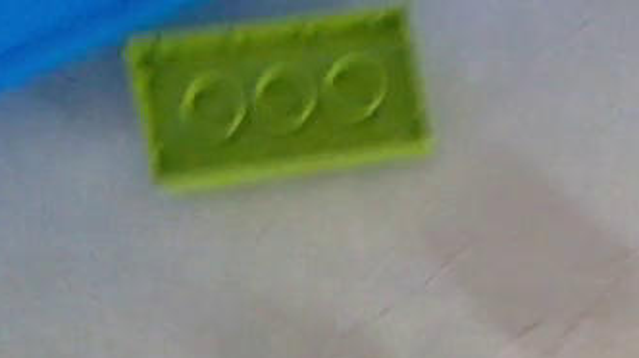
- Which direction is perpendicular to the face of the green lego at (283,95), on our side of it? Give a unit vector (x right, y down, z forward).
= [-0.16, -0.26, -0.95]
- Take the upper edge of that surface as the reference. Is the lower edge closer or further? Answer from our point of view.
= closer
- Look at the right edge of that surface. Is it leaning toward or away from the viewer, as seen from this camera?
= toward
